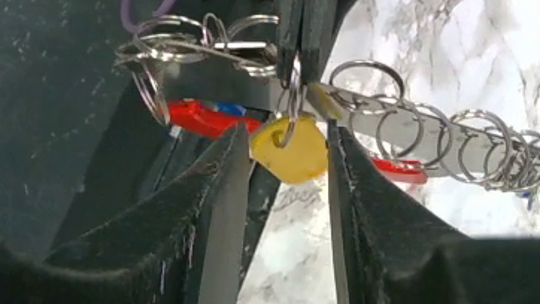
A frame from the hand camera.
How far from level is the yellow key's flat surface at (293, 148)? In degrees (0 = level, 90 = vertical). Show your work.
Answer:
Normal (right, down, forward): [-0.02, 0.63, -0.77]
Up: [-0.27, -0.27, -0.93]
Result: 57°
